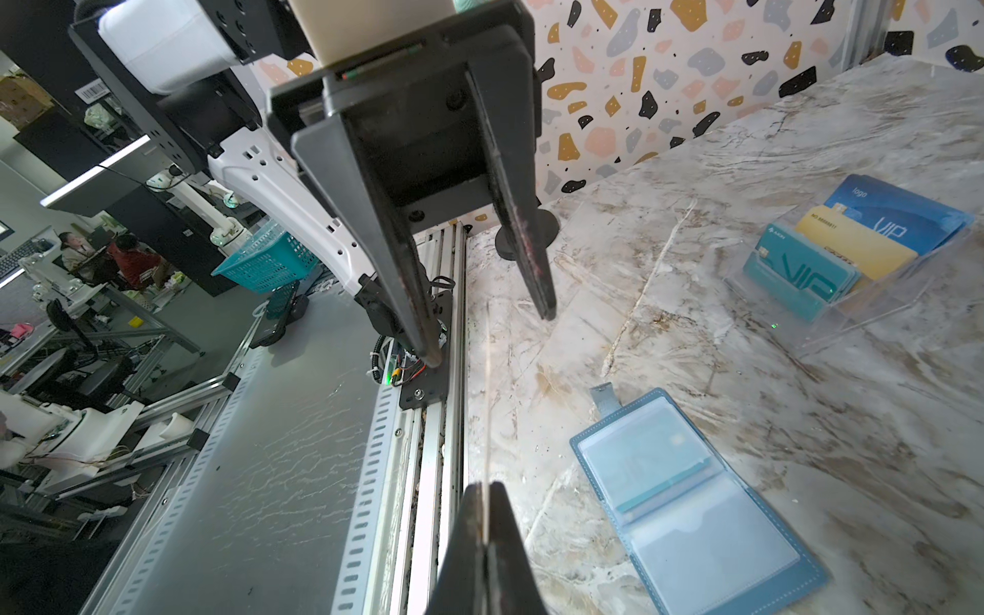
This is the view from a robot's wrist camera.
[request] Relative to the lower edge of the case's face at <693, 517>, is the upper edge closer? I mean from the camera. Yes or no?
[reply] No
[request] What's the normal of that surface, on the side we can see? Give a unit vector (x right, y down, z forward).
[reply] x=-0.39, y=-0.66, z=-0.64
